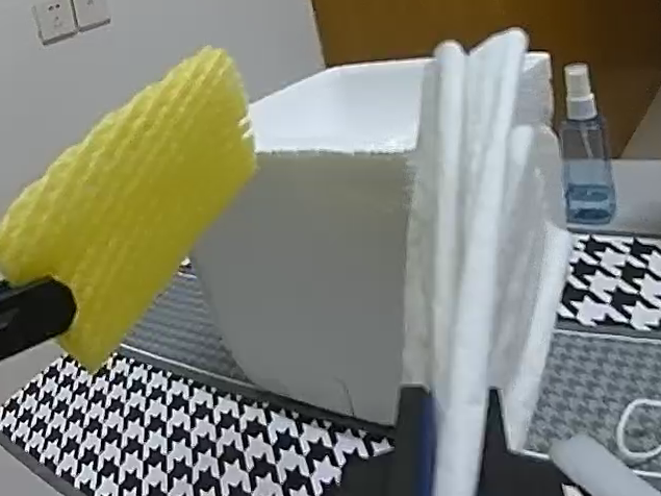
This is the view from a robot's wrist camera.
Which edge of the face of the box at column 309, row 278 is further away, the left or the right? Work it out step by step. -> Normal (right, down, forward): [-0.58, 0.47, -0.67]
Result: left
